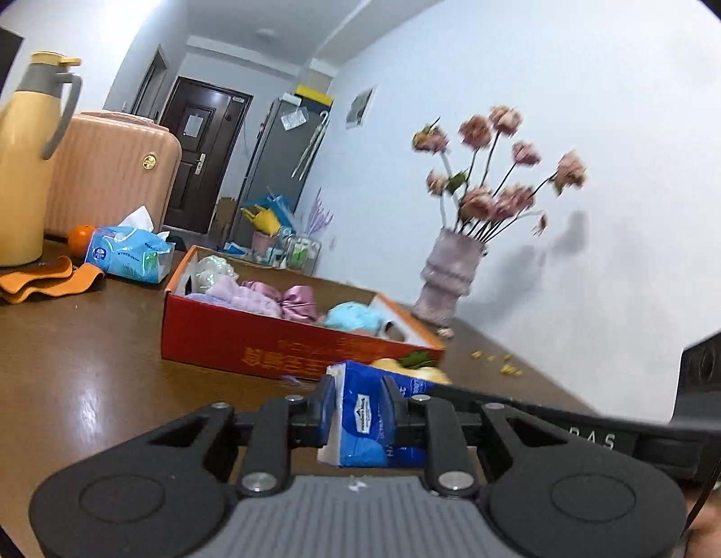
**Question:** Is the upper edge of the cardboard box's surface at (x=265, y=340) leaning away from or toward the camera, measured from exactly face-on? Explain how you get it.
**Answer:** Normal (right, down, forward): (0.33, 0.31, -0.89)
Result: toward

